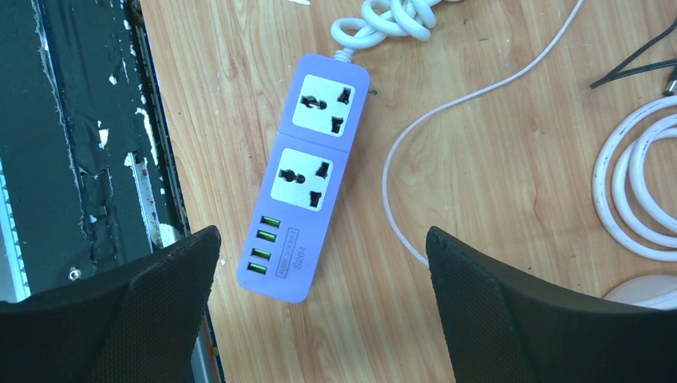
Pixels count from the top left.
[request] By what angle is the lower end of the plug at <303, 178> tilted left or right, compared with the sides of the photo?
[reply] 16 deg left
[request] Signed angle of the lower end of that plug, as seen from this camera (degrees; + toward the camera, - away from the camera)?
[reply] 0
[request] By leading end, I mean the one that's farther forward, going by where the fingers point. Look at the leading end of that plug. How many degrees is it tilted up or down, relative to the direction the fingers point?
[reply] 41 deg up
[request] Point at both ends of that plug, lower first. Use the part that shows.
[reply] <268, 297> and <338, 59>
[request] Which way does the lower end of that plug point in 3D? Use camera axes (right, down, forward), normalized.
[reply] (-0.28, 0.96, 0.01)
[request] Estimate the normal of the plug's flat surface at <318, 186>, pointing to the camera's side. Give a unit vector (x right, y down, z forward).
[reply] (-0.02, 0.00, -1.00)
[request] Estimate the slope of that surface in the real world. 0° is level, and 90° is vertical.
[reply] 1 deg
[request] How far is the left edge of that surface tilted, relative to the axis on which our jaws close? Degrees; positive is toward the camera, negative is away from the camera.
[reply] -1
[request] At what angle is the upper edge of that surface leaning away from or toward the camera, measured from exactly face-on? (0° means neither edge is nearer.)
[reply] 1 deg away
